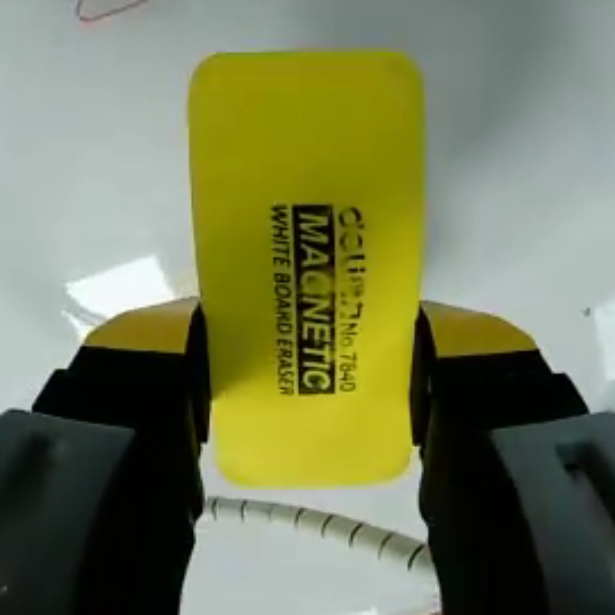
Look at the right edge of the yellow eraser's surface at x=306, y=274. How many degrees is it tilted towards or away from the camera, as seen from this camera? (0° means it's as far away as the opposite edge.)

0°

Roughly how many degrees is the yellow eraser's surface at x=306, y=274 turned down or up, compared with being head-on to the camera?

down by 18°

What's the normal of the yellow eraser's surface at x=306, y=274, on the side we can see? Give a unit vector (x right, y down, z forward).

x=0.01, y=0.38, z=-0.93

